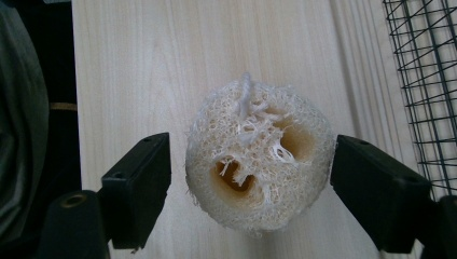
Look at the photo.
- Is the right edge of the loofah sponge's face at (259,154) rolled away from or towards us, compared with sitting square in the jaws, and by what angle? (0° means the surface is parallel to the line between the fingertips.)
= 0 degrees
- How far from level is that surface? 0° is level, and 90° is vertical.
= 11 degrees
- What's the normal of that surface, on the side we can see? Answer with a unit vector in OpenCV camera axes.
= [0.01, 0.05, -1.00]
